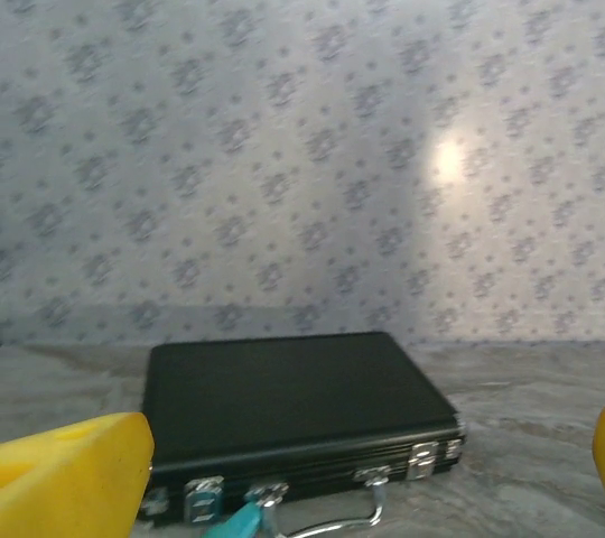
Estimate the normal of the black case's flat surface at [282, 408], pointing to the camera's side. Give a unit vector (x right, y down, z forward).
x=0.07, y=-0.94, z=-0.33
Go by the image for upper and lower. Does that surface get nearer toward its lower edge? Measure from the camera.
Yes
